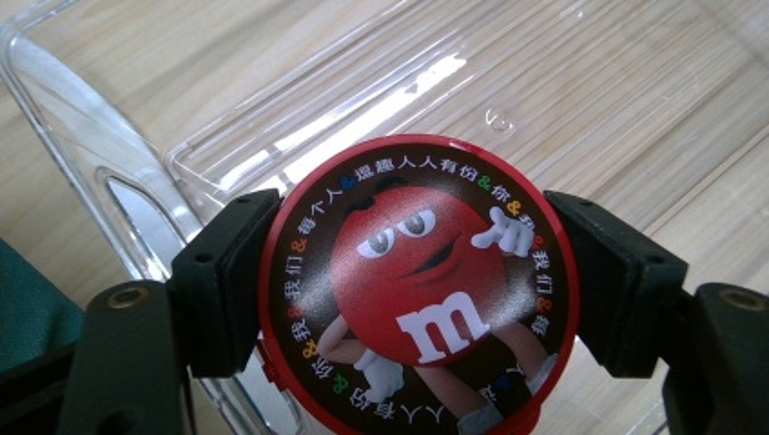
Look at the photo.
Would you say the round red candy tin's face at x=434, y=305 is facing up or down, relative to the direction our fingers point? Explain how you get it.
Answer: Normal (right, down, forward): [0.00, -0.21, -0.98]
Fingers: [0.00, -0.32, 0.95]
Result: up
